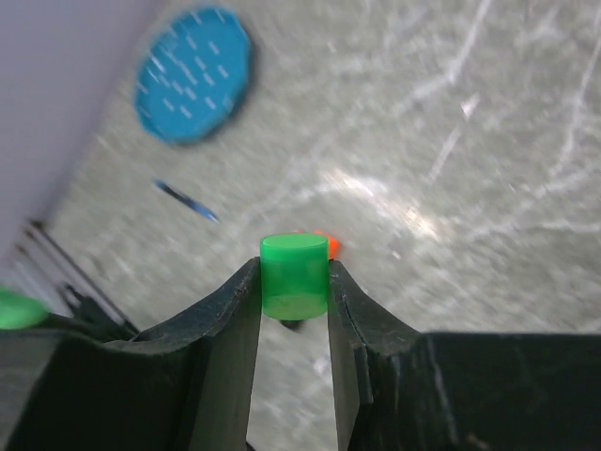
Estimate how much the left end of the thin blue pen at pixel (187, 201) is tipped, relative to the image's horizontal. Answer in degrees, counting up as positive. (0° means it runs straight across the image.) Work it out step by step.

Ends: left (153, 180); right (218, 220)
Result: 32

